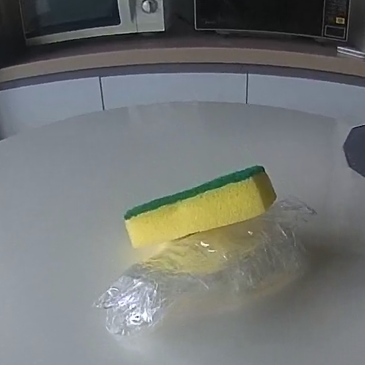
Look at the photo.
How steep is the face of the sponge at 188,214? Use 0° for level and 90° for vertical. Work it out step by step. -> Normal (right, down, forward): [-0.32, 0.08, -0.94]
Up: [-0.04, -0.88, -0.47]
Result: 67 deg
